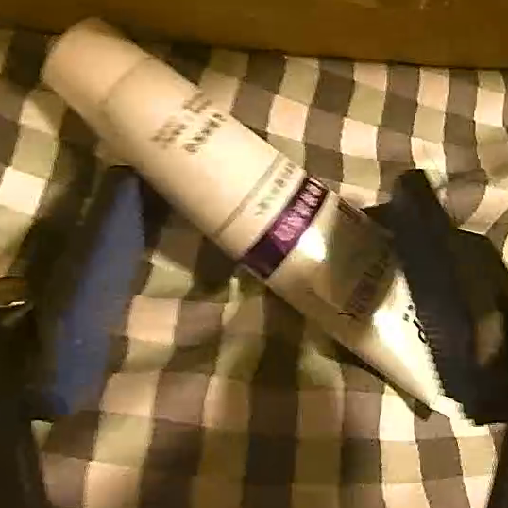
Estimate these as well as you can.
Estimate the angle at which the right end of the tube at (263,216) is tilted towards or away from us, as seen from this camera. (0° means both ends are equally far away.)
6 degrees away
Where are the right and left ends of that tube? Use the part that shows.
(470,389) and (70,26)
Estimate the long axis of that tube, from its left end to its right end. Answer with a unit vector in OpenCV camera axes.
(0.73, 0.67, 0.12)
